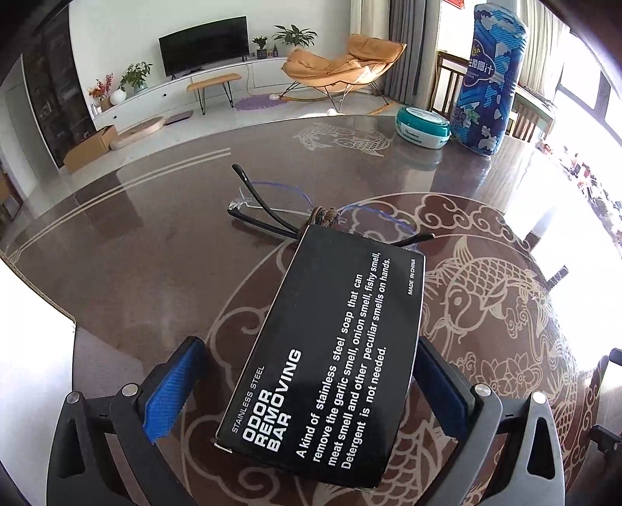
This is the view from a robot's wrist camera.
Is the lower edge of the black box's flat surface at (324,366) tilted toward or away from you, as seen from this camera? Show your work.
Normal (right, down, forward): [0.03, -0.60, -0.80]
Result: toward me
